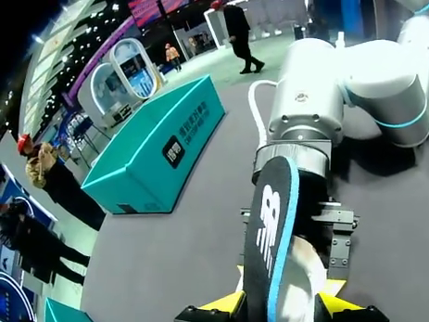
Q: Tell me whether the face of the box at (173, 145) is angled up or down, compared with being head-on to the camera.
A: Up
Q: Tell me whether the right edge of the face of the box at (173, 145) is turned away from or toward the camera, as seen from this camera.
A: Away
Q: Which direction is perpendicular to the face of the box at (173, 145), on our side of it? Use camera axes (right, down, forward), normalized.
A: [0.82, -0.09, -0.56]
